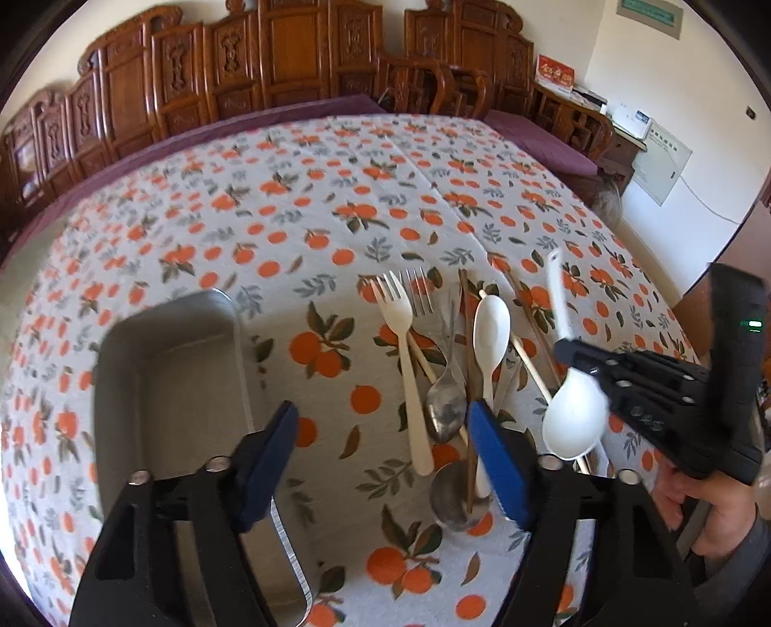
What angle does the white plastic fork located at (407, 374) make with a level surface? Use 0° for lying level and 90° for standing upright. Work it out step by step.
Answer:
Ends: upper (388, 272); lower (426, 476)
Axis, lower to upper (right, down, forward): [-0.14, -0.82, 0.55]
Up: [0.09, -0.57, -0.81]
Result: 1°.
